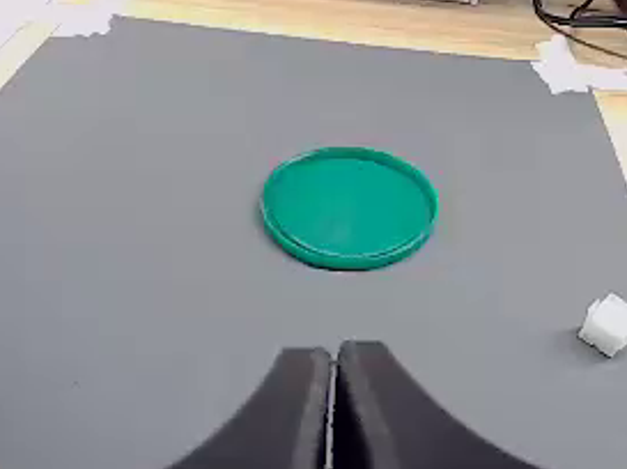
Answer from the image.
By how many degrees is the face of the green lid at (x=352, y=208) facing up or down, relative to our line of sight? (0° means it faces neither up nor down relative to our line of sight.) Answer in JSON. {"direction": "up", "degrees": 47}
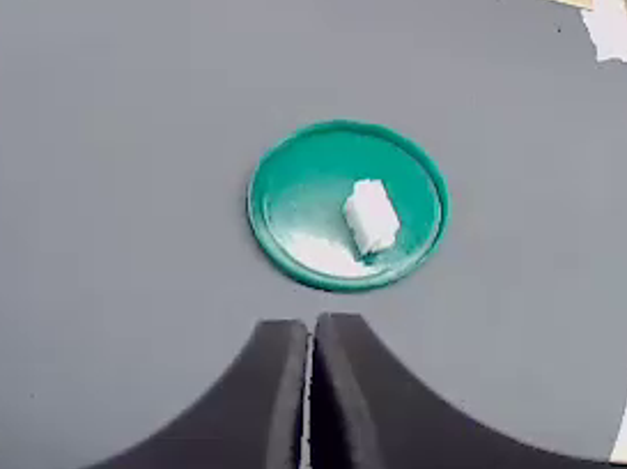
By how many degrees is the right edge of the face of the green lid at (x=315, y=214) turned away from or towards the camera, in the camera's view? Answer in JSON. {"direction": "away", "degrees": 8}
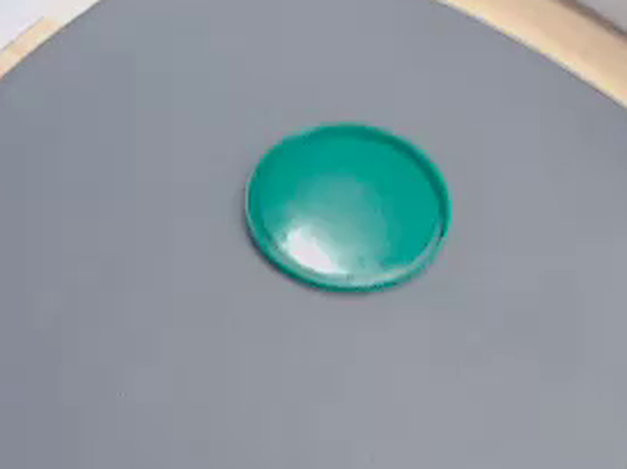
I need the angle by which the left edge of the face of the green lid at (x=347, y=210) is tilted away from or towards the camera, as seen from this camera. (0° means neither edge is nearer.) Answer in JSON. {"direction": "towards", "degrees": 8}
